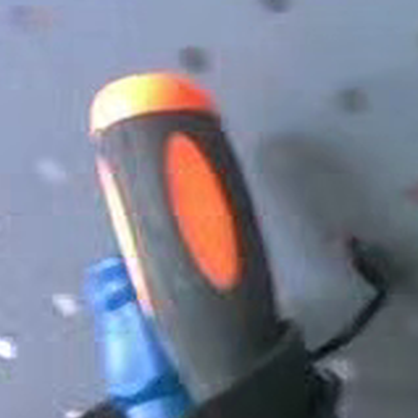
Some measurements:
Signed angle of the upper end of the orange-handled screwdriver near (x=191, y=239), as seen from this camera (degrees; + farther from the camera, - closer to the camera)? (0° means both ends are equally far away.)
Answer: 6
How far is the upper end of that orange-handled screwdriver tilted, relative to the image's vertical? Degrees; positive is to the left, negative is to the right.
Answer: 16
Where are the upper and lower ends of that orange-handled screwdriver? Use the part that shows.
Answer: (x=143, y=76) and (x=236, y=392)
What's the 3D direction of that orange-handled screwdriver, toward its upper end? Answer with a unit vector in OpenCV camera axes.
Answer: [-0.22, -0.97, 0.13]
